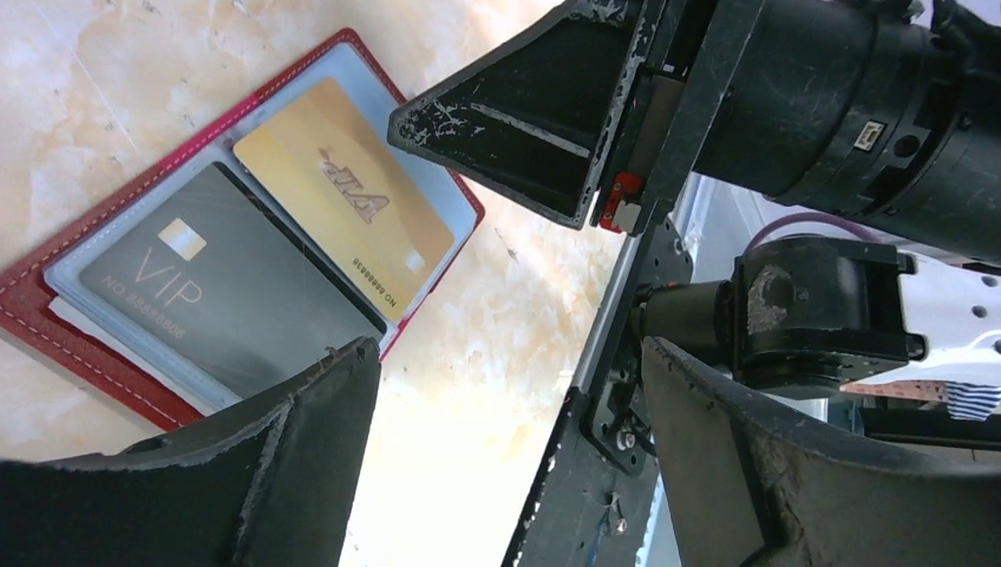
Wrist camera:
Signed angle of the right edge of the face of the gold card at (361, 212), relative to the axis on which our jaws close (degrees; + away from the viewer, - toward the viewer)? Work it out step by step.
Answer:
Normal (right, down, forward): [0.76, -0.12, -0.64]
Line between the fingertips: [1.00, 0.00, -0.02]
Result: 50
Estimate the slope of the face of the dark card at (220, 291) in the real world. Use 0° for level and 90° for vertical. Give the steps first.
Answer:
Normal (right, down, forward): [0.75, -0.13, -0.65]
Up: [0.73, -0.10, -0.67]
Result: 2 deg
